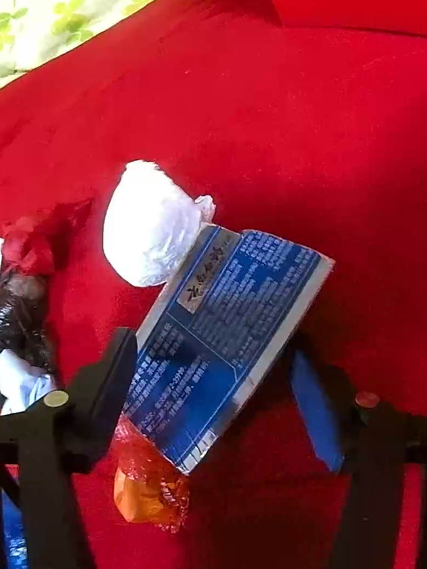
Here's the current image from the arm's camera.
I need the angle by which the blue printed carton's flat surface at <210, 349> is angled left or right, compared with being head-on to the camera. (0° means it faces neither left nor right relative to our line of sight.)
33 degrees left

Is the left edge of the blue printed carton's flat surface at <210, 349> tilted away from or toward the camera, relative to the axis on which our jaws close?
away

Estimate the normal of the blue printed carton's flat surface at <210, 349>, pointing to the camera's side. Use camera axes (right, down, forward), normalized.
[-0.53, -0.18, -0.83]

